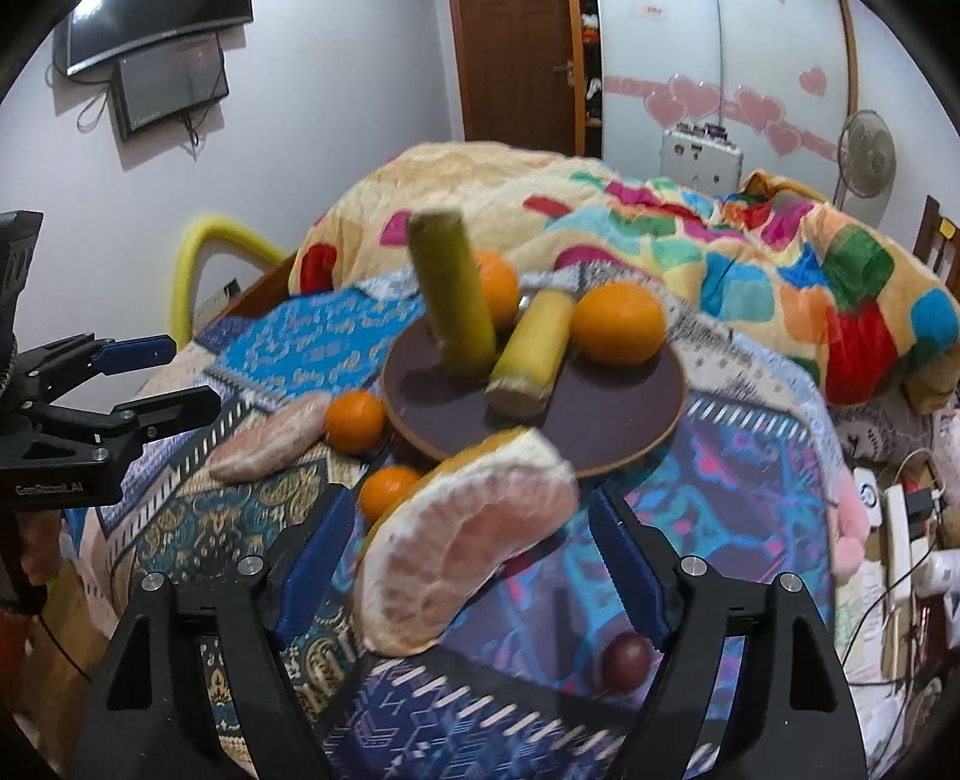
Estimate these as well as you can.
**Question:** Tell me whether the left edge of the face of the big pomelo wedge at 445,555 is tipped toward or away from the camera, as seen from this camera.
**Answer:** toward

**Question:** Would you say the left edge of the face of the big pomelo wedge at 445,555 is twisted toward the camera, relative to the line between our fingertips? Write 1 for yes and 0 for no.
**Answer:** 1

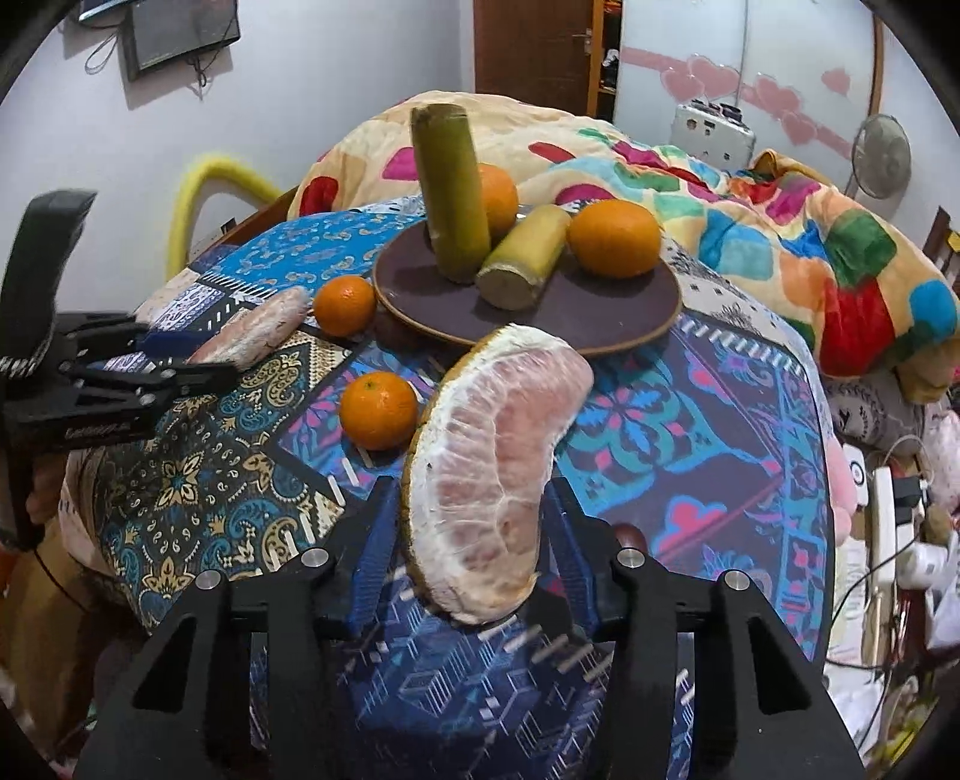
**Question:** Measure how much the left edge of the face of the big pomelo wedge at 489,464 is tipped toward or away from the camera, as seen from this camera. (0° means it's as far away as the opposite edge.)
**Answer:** 20° toward

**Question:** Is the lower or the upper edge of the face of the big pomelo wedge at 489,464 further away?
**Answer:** upper

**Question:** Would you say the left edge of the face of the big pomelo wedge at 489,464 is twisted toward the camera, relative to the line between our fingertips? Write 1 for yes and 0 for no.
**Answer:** 1

